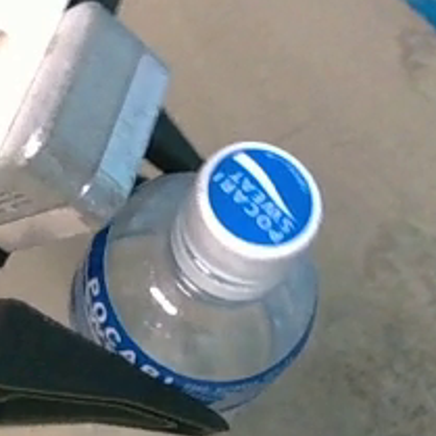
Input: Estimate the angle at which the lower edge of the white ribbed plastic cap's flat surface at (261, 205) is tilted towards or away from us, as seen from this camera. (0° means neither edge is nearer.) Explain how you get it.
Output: Normal (right, down, forward): [0.28, -0.33, -0.90]
Result: 22 degrees towards
